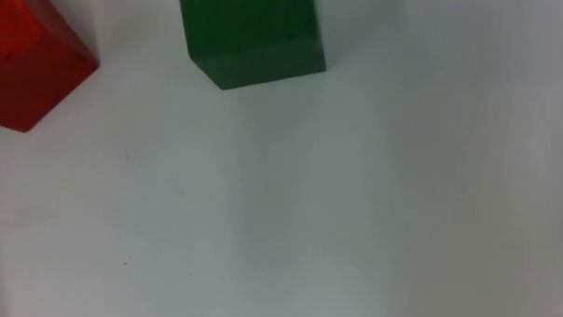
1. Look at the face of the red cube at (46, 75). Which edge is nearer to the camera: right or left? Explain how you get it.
Normal (right, down, forward): [0.63, 0.75, -0.19]
Result: left
